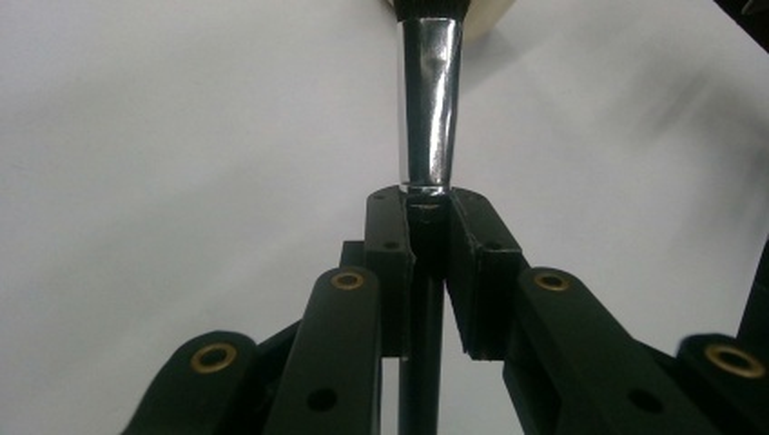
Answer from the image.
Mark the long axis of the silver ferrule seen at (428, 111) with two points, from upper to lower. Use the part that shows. (431, 19) and (425, 194)
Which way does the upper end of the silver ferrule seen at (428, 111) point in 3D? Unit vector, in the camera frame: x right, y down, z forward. (0.00, -0.96, -0.29)
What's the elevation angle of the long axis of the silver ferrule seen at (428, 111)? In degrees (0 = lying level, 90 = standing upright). 36°
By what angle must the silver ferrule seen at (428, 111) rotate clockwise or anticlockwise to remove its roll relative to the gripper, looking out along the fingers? 0°
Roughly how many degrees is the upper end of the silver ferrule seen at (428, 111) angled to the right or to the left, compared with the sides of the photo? To the right by 2°
